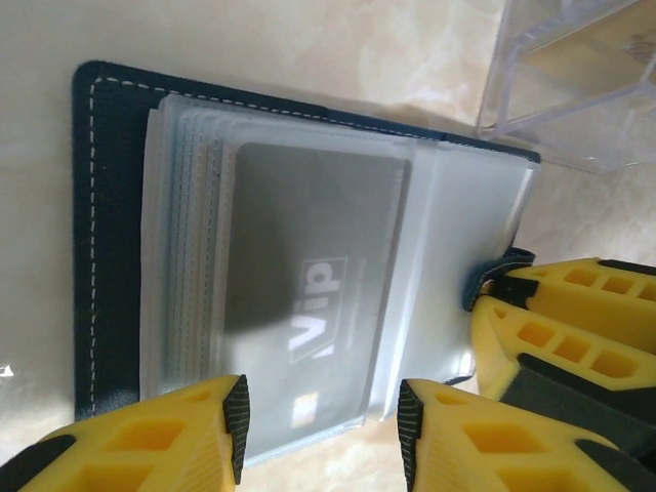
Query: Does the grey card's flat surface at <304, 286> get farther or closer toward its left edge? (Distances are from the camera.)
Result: closer
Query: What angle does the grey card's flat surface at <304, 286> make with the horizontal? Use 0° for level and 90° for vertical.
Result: 1 degree
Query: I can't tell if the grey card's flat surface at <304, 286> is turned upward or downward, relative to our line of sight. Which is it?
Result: down
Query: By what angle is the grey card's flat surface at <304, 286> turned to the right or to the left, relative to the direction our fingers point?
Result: 34 degrees right
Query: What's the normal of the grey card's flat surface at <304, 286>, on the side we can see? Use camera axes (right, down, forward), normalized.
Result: [0.56, 0.29, -0.77]
